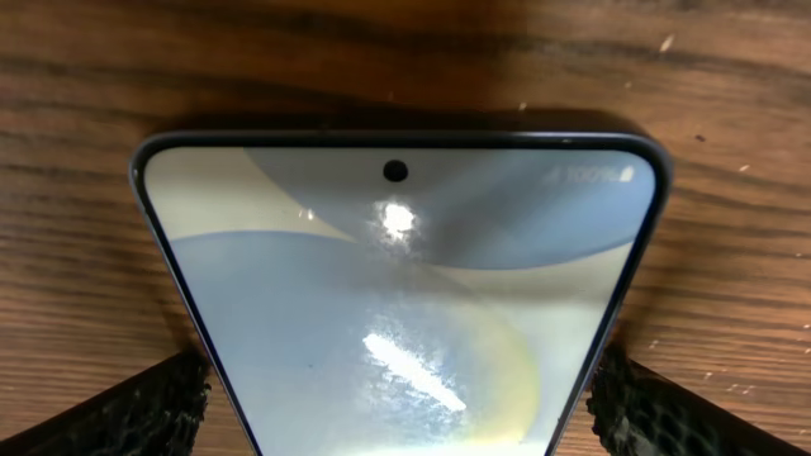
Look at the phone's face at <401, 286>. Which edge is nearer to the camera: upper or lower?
upper
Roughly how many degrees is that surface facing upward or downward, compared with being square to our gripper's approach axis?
11 deg down
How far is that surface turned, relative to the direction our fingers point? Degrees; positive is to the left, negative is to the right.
1
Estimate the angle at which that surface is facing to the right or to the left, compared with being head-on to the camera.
2 deg left
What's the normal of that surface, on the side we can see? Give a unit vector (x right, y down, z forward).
x=-0.02, y=0.60, z=-0.80
